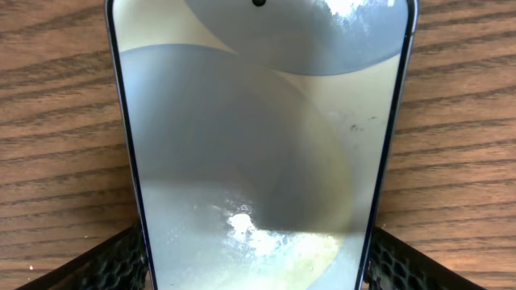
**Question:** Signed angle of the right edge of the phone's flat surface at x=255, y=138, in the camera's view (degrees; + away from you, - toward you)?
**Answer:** -1

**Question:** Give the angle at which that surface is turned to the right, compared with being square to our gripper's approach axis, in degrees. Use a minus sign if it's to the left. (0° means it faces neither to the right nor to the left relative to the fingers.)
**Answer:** 0

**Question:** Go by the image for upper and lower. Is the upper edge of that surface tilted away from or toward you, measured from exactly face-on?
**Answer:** toward

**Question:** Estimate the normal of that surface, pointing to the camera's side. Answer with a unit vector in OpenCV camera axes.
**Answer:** [-0.01, 0.34, -0.94]

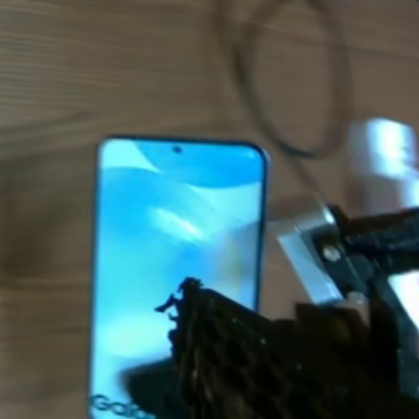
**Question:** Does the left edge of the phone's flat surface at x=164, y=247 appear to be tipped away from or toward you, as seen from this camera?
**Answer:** toward

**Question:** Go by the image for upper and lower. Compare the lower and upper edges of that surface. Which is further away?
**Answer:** lower

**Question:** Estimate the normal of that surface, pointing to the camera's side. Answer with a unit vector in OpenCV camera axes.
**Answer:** [0.38, 0.18, -0.91]

